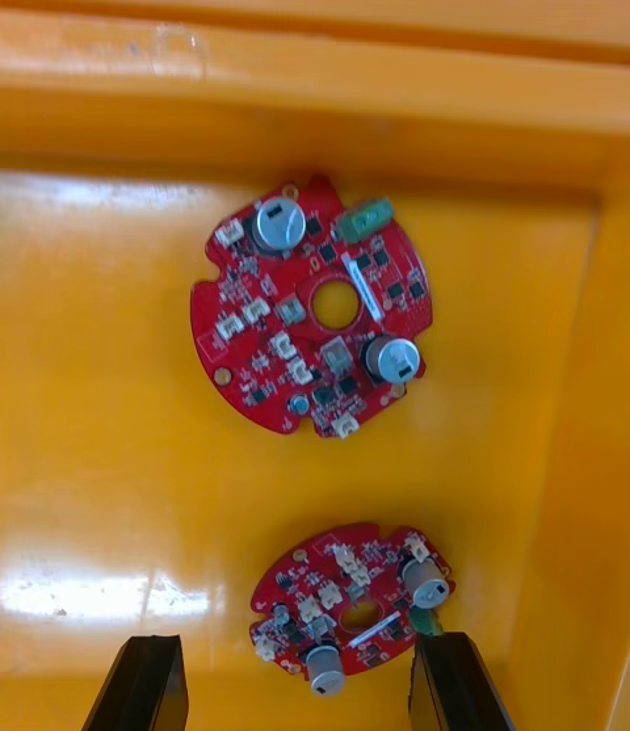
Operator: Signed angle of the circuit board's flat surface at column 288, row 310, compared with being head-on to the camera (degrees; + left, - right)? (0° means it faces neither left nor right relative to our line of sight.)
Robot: -12
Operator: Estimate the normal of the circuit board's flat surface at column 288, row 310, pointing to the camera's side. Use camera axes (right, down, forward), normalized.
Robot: [0.25, 0.12, -0.96]
